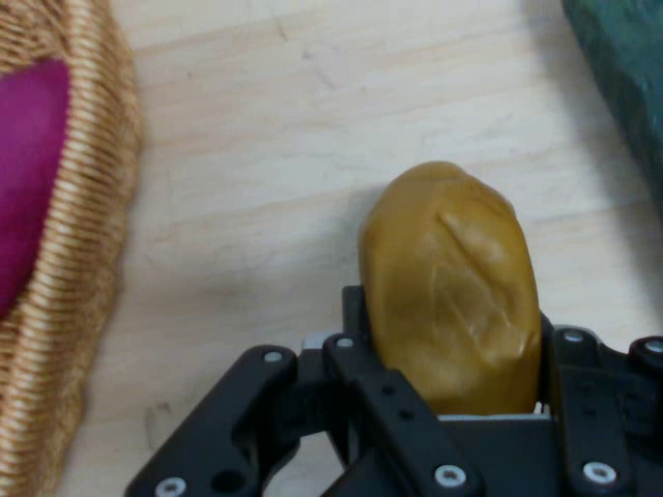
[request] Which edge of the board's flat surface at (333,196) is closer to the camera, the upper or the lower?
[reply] The lower edge
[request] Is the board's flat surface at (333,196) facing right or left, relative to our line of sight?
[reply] Left
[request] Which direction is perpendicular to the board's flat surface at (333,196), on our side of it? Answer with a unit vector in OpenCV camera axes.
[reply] (-0.17, -0.11, -0.98)
